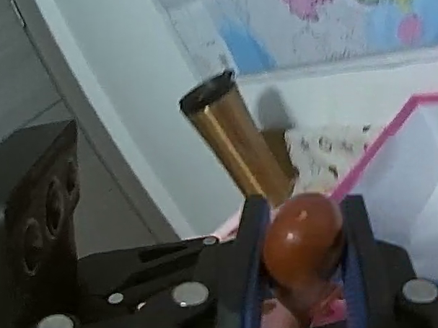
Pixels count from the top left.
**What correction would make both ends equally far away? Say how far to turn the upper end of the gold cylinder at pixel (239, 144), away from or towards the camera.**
Turn it 24 degrees away from the camera

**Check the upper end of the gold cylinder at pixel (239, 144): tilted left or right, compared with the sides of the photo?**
Left

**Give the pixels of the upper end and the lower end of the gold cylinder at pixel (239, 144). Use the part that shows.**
(199, 83) and (281, 204)

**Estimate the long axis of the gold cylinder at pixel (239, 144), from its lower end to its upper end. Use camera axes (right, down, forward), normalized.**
x=-0.53, y=-0.75, z=-0.40

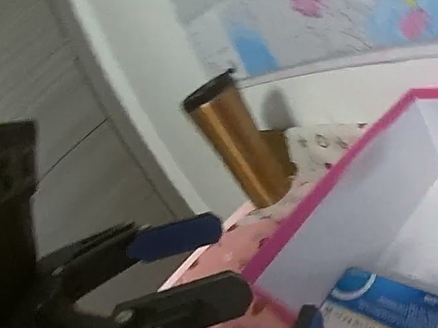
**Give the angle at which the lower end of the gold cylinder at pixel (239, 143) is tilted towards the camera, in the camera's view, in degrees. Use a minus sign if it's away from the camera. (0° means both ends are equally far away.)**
-20

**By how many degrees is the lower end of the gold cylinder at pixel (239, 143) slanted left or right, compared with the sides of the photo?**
33 degrees right

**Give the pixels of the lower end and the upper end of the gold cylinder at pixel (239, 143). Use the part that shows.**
(278, 200) and (203, 85)

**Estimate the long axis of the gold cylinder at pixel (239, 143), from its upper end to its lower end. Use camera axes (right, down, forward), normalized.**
x=0.56, y=0.75, z=0.35

